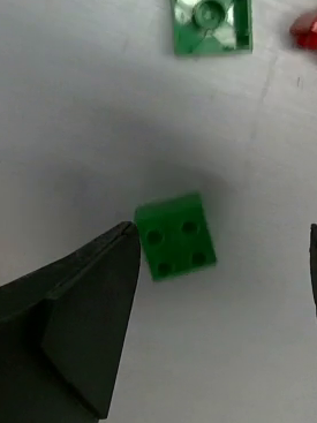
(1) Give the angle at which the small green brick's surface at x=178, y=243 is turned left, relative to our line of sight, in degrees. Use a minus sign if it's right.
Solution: -5
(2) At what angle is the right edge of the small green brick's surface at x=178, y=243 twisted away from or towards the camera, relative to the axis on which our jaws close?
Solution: away by 13°
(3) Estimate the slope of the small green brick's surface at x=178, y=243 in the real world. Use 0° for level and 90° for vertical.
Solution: 5°
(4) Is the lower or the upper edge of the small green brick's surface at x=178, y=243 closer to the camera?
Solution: upper
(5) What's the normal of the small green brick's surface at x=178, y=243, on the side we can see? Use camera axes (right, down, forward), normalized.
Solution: x=0.04, y=0.25, z=-0.97
